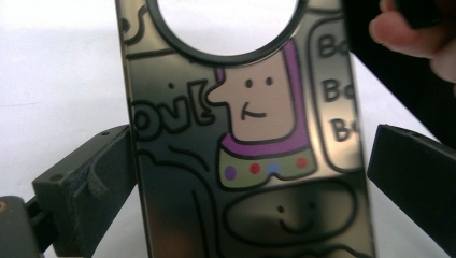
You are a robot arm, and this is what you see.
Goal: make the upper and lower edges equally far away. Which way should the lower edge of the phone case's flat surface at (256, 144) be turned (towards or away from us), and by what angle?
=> Turn it towards us by 4 degrees
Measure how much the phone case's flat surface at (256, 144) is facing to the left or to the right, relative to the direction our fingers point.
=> Left by 1 degree
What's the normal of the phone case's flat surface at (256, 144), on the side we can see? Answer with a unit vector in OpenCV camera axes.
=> (-0.02, 0.01, -1.00)
